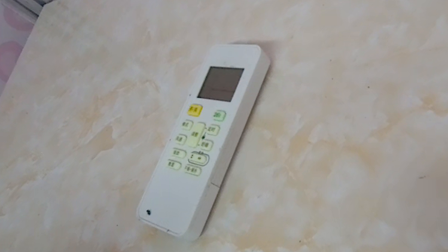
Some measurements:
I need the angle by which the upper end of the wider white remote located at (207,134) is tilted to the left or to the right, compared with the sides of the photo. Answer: 23° to the right
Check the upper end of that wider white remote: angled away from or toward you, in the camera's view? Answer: away from me
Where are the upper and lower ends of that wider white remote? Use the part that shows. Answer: (247,40) and (165,232)
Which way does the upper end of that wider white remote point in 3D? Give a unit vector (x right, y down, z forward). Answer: [0.39, -0.89, 0.25]
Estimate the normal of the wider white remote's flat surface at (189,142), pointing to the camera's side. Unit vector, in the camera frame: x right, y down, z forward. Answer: [-0.62, -0.45, -0.65]
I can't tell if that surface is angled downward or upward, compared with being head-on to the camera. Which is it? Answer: upward
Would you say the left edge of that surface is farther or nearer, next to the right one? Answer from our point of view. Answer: farther
